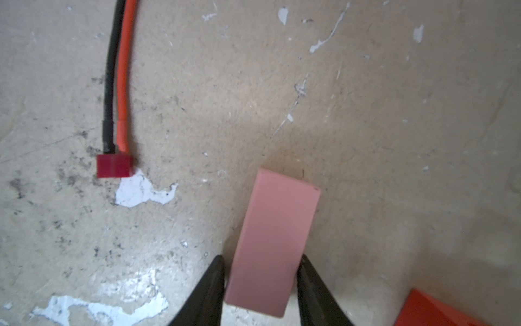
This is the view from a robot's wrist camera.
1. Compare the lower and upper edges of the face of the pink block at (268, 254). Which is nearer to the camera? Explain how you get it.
Normal (right, down, forward): x=0.04, y=0.07, z=-1.00
Result: Upper.
